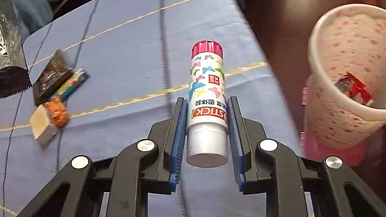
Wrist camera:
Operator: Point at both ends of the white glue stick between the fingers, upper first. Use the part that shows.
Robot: (208, 39) and (207, 168)
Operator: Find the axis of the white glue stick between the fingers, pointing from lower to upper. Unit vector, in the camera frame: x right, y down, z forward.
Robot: (0.05, -0.85, 0.52)
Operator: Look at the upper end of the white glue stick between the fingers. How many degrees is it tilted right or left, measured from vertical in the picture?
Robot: right by 1°
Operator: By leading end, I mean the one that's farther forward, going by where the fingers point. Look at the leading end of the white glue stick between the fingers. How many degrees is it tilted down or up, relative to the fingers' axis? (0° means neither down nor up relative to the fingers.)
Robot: up by 28°
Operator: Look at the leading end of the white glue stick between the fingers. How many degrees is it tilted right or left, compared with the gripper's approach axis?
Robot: right by 1°
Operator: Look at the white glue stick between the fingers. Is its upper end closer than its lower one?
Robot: no
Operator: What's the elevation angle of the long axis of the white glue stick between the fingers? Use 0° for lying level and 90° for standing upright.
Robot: 5°
